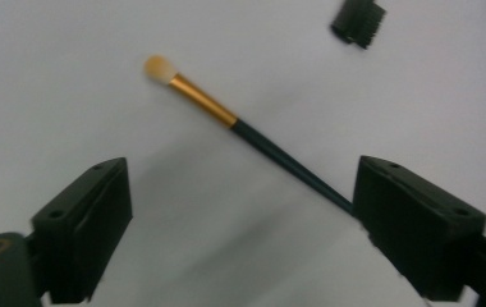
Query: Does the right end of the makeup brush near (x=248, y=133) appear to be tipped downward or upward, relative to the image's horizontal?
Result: down
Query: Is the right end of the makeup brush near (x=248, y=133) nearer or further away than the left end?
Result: further away
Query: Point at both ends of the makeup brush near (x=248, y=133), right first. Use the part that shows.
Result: (x=352, y=211) and (x=147, y=59)
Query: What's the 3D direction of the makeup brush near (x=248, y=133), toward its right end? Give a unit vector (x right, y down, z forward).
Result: (0.76, 0.55, 0.34)
